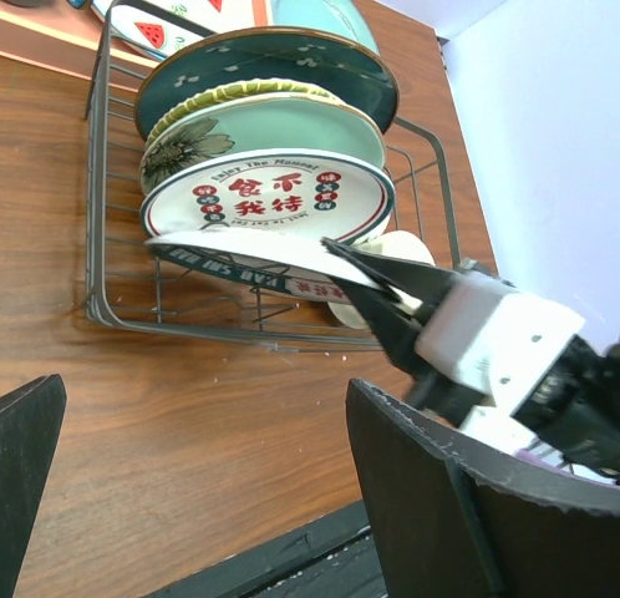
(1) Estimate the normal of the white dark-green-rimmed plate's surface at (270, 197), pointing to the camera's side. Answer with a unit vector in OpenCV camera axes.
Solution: x=0.10, y=0.96, z=-0.24
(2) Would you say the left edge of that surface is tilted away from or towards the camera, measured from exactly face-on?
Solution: Towards the camera.
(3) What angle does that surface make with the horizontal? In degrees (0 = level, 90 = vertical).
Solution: 88 degrees.
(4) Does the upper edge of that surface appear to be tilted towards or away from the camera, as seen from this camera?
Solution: Towards the camera.
